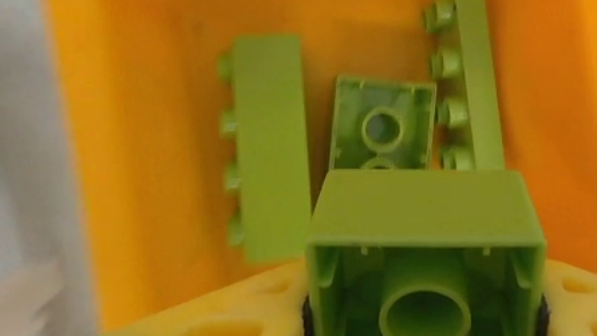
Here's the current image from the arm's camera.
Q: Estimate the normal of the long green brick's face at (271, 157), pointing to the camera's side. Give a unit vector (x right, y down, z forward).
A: [0.04, 0.10, -0.99]
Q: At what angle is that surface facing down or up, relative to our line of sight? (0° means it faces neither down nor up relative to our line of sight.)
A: 4 deg down
